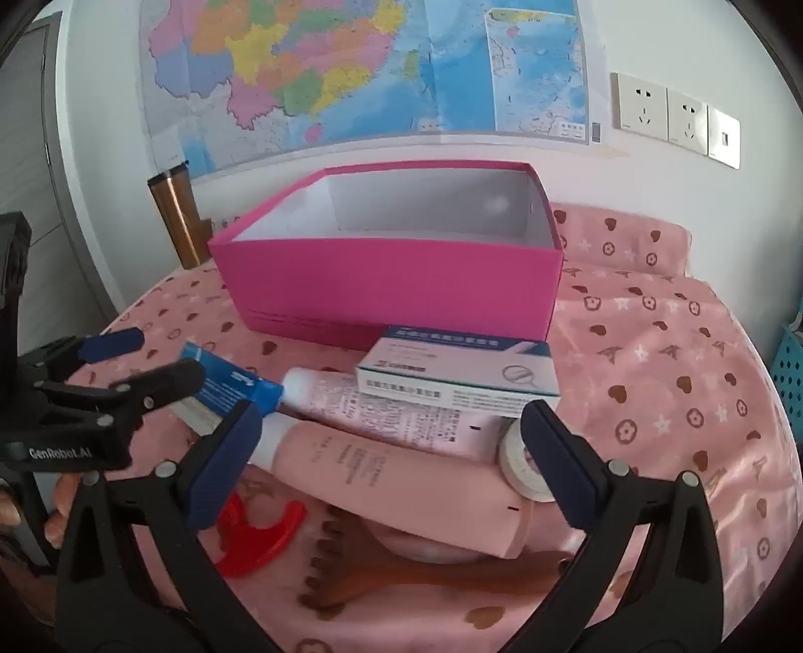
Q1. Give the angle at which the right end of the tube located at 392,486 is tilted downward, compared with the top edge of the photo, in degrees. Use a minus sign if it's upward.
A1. 18

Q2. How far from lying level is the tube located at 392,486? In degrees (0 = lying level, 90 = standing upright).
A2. 8 deg

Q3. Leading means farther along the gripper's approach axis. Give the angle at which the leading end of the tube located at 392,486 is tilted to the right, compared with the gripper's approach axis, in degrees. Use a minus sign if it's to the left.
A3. -72

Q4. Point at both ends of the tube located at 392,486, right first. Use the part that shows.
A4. 532,518 and 258,430

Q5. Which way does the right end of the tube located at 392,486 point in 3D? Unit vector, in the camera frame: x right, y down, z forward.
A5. (0.95, 0.23, -0.21)

